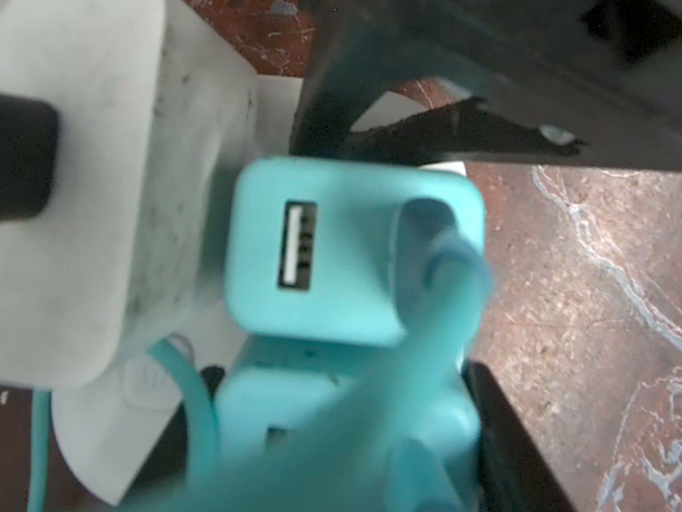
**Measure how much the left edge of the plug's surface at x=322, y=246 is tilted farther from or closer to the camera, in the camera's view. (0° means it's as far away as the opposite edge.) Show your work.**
Normal (right, down, forward): [-0.07, 0.08, -0.99]
Result: Farther by 6°

